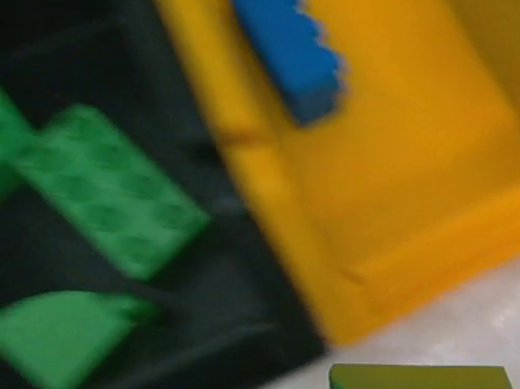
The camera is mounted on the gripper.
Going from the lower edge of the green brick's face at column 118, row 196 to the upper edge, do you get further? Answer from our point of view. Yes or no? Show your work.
Normal (right, down, forward): x=-0.15, y=-0.33, z=-0.93
Result: yes
